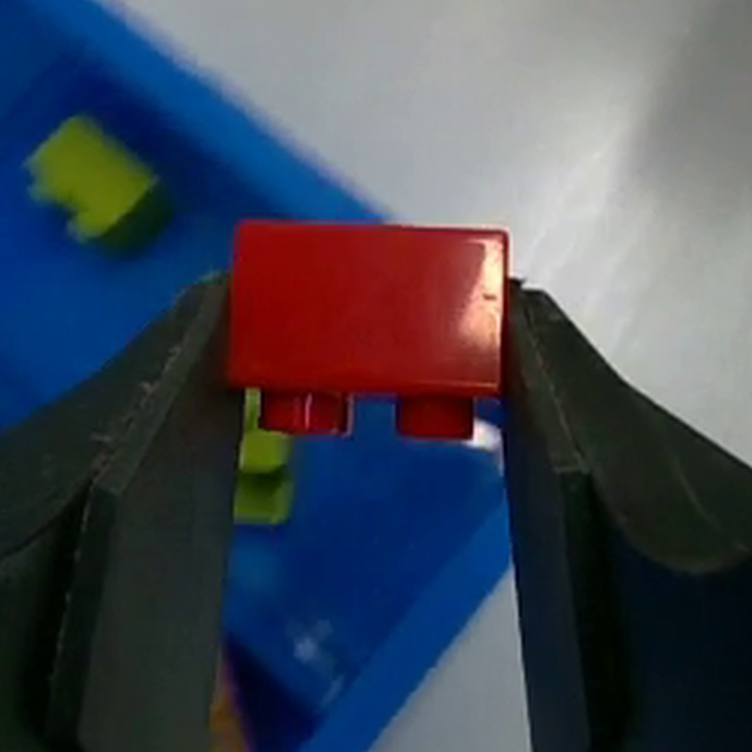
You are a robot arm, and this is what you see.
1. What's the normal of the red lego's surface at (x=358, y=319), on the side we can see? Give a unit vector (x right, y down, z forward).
(0.03, -0.08, -1.00)
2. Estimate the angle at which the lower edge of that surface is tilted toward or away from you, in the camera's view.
toward by 7°
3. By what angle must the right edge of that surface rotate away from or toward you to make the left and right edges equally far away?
turn it toward me by 1°
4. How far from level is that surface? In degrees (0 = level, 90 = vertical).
7°
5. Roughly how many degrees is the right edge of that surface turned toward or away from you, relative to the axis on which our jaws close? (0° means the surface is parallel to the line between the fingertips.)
away by 4°
